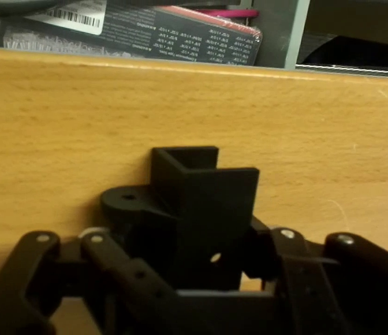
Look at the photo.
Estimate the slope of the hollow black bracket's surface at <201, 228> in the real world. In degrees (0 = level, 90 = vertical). 6°
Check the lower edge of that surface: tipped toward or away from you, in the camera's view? away
